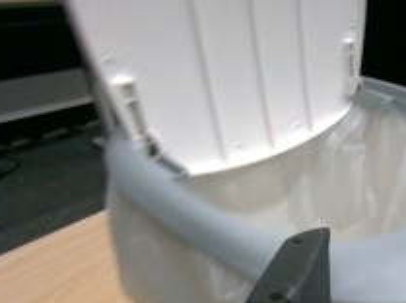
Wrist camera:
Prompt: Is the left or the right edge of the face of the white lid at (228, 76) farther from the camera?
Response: The right edge

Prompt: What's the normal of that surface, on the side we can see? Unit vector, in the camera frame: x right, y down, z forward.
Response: (0.55, 0.20, -0.81)

